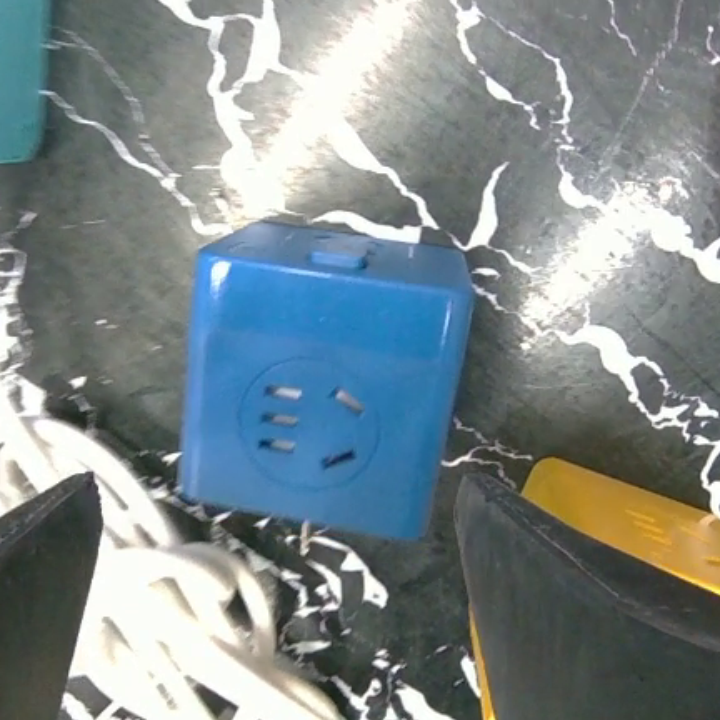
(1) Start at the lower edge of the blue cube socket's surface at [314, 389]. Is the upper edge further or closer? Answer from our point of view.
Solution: Closer
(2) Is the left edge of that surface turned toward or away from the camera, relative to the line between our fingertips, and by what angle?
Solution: 10° away from the camera
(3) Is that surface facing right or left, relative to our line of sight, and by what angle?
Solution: 8° left
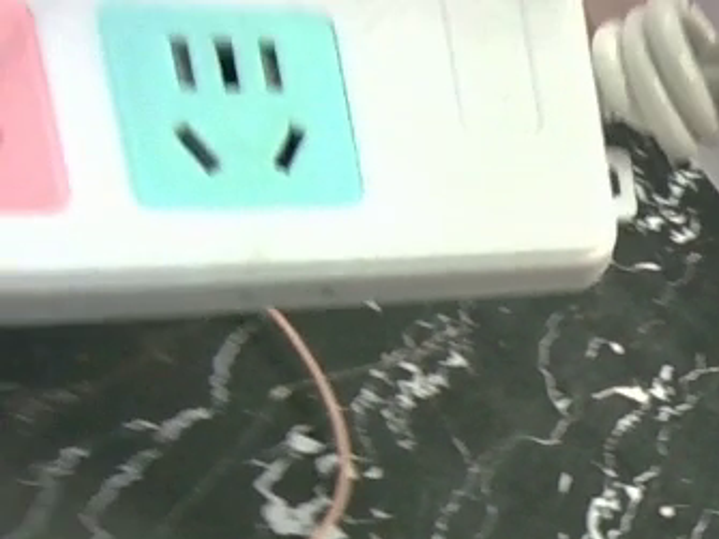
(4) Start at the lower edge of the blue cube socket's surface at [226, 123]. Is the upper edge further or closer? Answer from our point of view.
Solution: Further
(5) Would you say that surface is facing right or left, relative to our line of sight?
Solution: Left
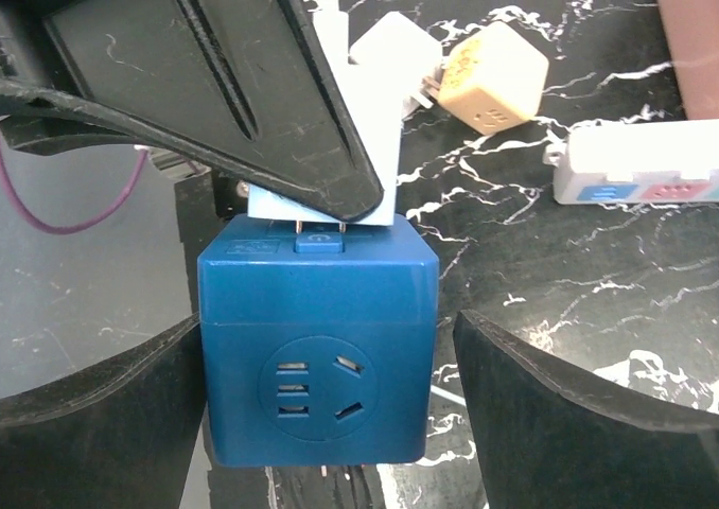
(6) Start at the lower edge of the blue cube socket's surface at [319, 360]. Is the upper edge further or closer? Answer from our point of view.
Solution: Closer
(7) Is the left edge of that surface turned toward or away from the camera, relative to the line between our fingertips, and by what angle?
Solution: 2° toward the camera
